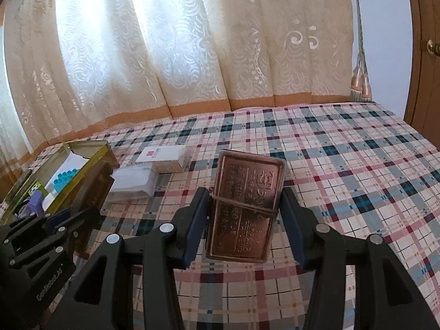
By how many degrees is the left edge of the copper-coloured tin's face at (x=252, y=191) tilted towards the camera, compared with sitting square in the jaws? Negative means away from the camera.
2

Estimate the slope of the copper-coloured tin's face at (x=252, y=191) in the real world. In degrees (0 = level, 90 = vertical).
51 degrees

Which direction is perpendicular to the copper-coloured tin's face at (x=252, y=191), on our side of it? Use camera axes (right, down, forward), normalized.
x=-0.08, y=-0.02, z=-1.00

